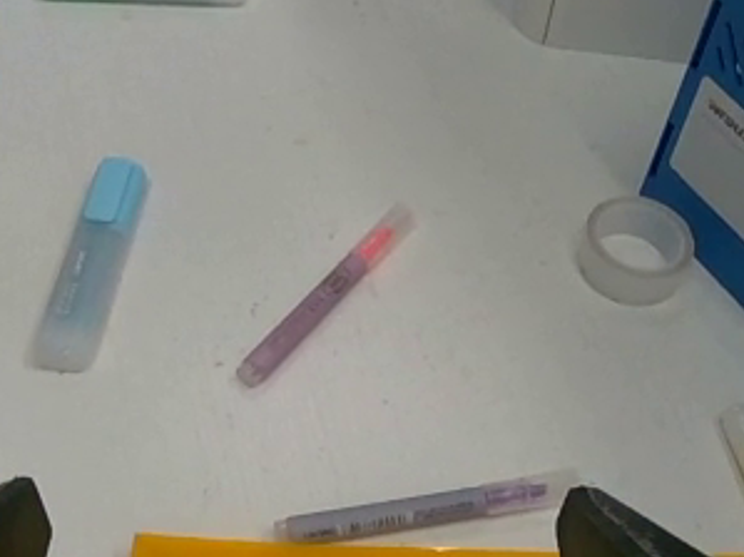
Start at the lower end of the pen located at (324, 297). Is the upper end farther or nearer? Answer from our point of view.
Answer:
farther
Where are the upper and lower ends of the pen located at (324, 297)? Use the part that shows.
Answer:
(407, 210) and (243, 382)
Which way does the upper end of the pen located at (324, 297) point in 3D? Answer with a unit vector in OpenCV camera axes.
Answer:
x=0.55, y=-0.59, z=0.59
